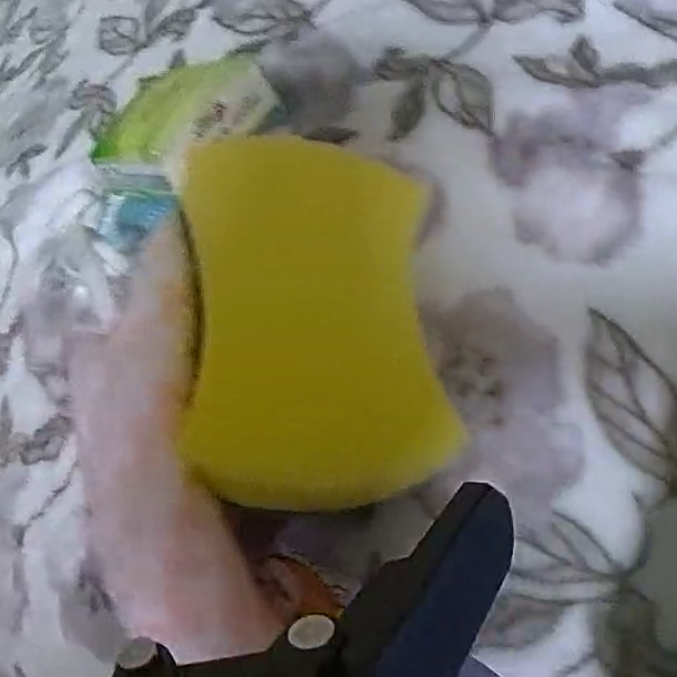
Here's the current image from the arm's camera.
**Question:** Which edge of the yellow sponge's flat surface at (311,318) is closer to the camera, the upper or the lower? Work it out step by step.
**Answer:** Normal (right, down, forward): [0.28, -0.46, -0.84]
Result: The lower edge

